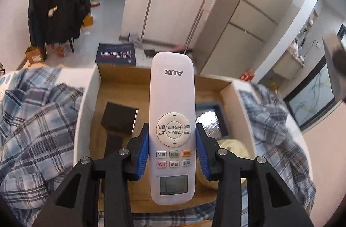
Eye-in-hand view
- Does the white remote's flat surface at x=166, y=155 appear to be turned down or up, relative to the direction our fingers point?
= Up
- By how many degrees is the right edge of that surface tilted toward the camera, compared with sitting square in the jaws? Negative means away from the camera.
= -9
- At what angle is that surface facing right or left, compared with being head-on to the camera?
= Right by 7°
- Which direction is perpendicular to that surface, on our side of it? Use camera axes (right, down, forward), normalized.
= (0.17, -0.13, -0.98)
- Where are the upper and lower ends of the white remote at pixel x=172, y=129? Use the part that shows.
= x=173, y=52 and x=171, y=205
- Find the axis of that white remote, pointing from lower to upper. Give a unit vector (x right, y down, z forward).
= (0.01, -0.99, 0.13)
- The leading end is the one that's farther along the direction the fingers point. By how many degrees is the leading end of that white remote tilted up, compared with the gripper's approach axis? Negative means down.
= 58
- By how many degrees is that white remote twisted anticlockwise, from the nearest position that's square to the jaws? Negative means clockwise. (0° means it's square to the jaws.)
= 0
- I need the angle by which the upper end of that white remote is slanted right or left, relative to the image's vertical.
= Right by 1°
